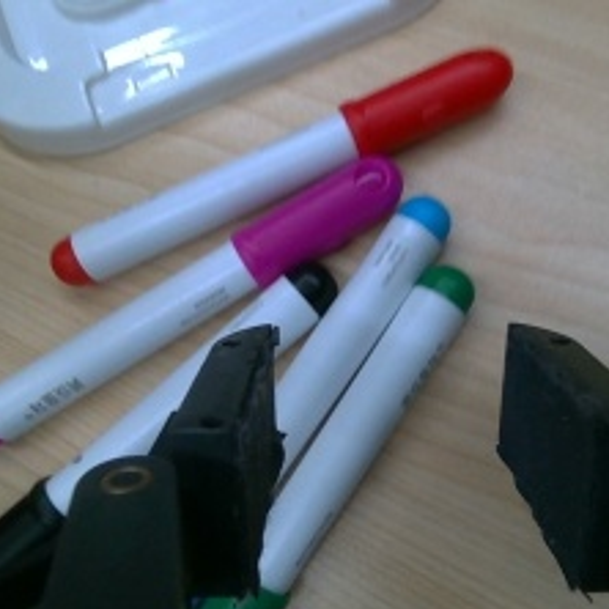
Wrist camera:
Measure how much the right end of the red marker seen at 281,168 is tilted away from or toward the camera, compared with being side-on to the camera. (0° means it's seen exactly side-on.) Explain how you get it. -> Ends: right 511,65; left 55,271
Axis, left to right (right, down, forward): [0.91, -0.40, -0.10]
Result: 3° toward.
